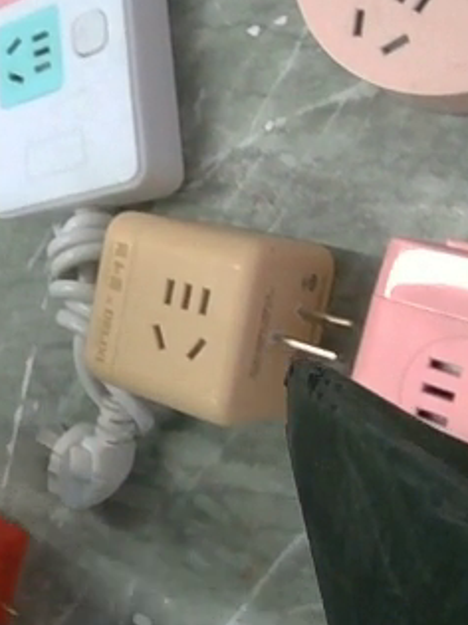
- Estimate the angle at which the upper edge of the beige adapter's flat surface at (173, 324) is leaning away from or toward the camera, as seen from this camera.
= 1° toward
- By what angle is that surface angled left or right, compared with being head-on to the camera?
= 32° left
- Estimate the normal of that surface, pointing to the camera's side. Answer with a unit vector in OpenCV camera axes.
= (-0.48, 0.01, -0.88)
